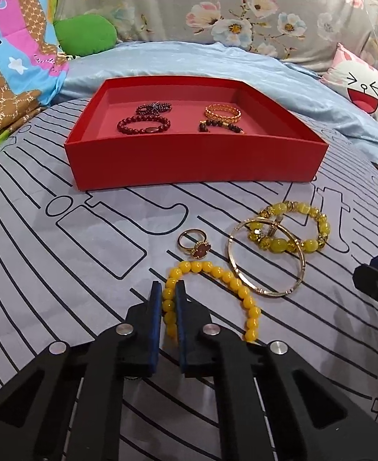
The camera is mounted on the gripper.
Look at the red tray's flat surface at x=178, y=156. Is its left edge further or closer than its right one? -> Closer
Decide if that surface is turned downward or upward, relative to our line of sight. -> Downward
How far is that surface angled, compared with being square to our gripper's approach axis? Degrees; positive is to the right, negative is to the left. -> 8
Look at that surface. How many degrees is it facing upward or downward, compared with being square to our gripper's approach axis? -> 39 degrees downward
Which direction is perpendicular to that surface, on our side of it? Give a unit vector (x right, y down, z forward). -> x=0.17, y=0.81, z=-0.57
